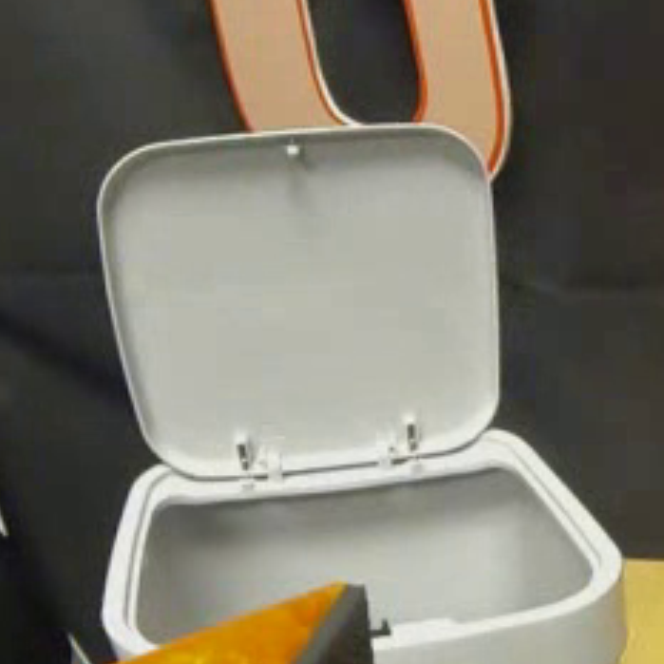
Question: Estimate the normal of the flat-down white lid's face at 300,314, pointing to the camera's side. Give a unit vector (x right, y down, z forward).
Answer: (0.15, 0.36, -0.92)

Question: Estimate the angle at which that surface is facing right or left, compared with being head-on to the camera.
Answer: 7 deg right

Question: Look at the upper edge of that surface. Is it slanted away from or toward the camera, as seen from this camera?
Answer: toward

